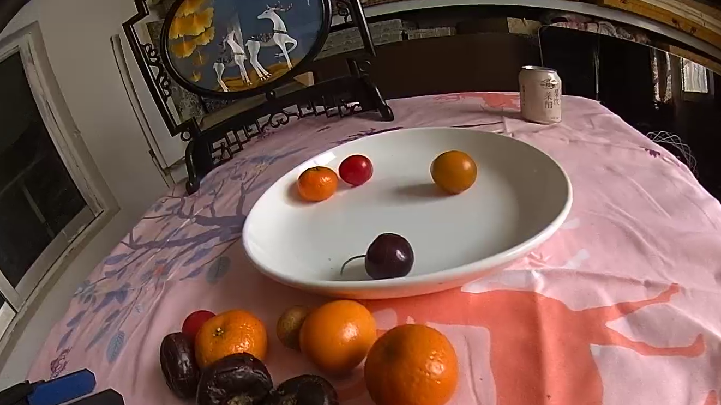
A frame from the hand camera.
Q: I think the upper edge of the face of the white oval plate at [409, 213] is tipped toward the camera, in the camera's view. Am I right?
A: no
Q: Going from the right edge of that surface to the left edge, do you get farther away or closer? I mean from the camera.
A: farther away
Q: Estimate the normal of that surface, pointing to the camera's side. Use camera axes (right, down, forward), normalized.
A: [-0.24, -0.85, -0.46]
